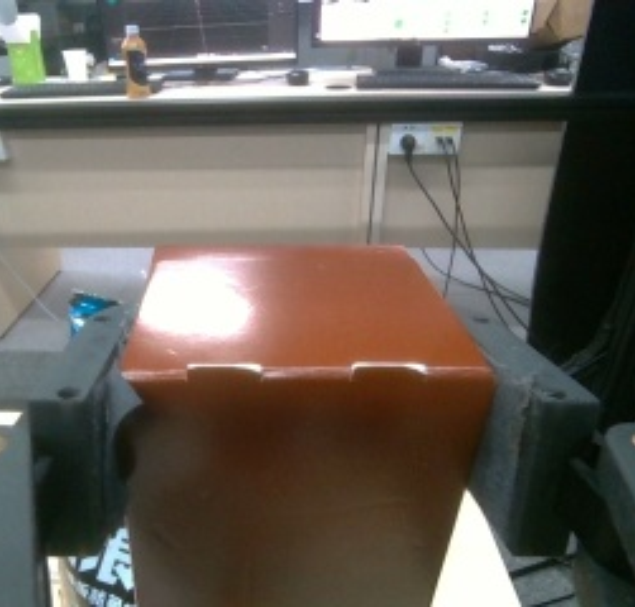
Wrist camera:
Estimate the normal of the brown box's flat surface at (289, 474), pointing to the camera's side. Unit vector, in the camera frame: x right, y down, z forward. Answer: [0.16, 0.46, -0.87]
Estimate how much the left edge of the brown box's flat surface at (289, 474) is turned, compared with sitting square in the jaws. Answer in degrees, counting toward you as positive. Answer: 2
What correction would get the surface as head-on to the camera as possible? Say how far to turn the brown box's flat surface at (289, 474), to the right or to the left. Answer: turn it 9° left
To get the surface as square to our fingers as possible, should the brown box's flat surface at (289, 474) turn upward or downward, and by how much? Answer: turn it 9° up
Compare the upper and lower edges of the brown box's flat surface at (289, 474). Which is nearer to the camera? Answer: upper
